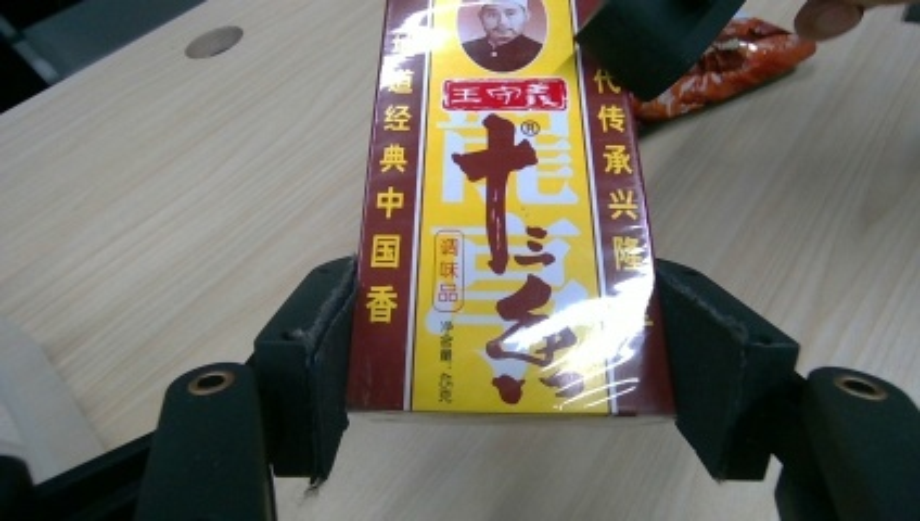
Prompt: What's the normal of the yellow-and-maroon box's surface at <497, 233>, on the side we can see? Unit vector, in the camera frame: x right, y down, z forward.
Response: (-0.04, -0.34, -0.94)

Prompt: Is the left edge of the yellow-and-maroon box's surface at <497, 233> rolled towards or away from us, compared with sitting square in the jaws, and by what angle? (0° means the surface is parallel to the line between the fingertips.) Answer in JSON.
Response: {"direction": "away", "degrees": 3}

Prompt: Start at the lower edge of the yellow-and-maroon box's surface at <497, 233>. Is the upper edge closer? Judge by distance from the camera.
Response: No

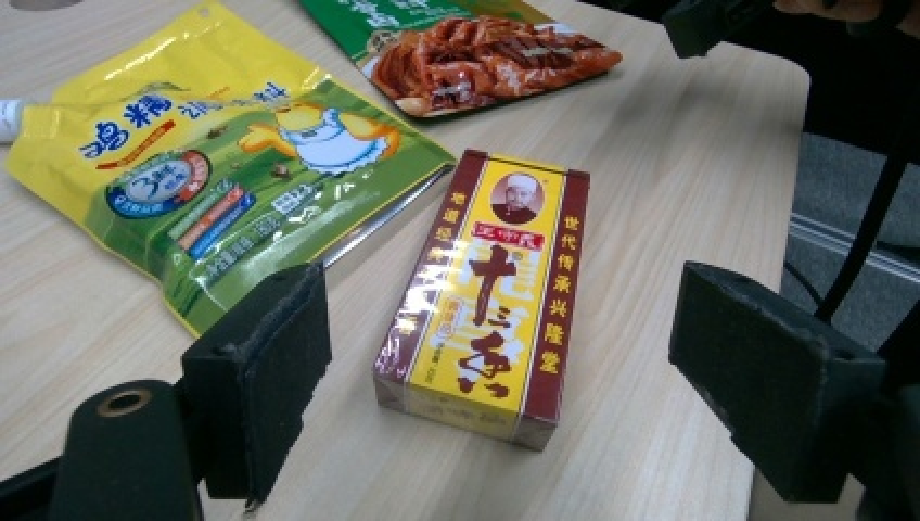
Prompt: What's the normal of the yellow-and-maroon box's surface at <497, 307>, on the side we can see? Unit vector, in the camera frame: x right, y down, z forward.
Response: (0.05, -0.64, -0.77)

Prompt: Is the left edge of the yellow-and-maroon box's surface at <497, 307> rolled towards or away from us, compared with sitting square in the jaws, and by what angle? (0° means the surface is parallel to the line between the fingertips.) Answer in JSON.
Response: {"direction": "towards", "degrees": 3}

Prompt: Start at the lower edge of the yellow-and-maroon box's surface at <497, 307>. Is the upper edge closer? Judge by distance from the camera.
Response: No

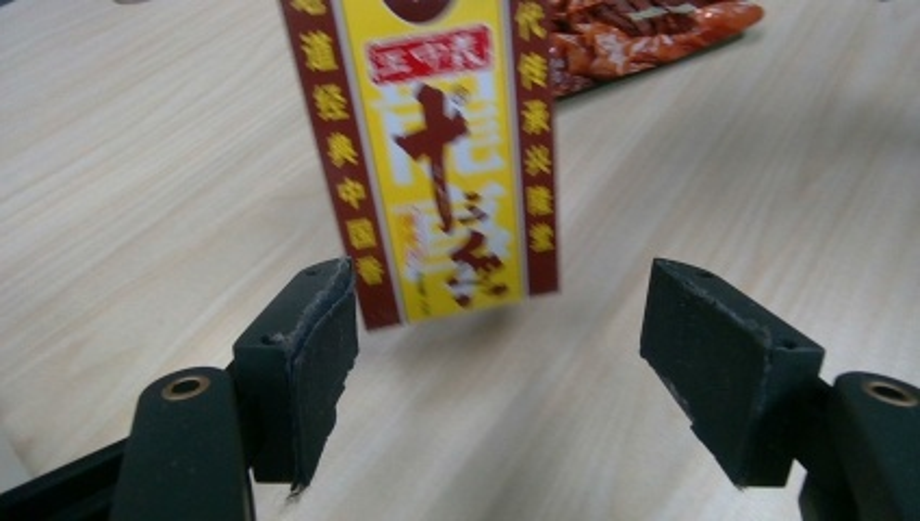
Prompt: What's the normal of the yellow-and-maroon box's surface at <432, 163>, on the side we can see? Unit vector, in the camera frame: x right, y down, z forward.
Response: (0.12, 0.38, -0.92)

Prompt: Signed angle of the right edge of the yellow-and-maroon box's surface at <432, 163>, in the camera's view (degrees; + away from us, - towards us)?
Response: 4

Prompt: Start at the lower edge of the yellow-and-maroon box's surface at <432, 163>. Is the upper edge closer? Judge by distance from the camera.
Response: Yes

